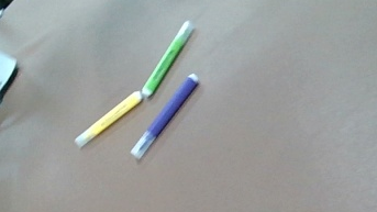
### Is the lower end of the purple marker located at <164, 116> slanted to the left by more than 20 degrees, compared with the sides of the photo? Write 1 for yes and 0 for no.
1

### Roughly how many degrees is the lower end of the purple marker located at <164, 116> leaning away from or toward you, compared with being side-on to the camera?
9 degrees toward me.

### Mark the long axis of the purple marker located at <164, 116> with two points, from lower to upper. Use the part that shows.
<134, 157> and <196, 75>

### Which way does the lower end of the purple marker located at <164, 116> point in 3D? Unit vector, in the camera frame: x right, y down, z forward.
(-0.61, 0.77, -0.21)

